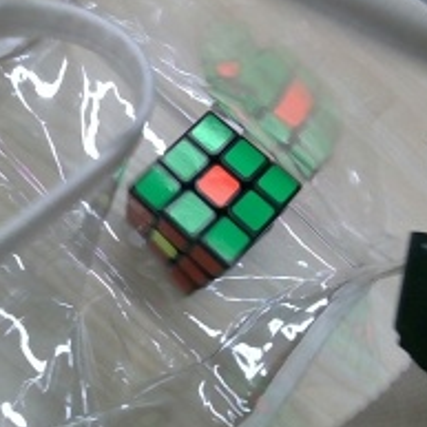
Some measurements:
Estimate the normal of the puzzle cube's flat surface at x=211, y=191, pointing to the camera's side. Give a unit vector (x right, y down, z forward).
x=0.20, y=-0.26, z=-0.94
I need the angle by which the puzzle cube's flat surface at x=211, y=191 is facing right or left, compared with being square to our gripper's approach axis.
right by 4°
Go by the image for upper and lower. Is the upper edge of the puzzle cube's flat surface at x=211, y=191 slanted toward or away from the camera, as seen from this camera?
away
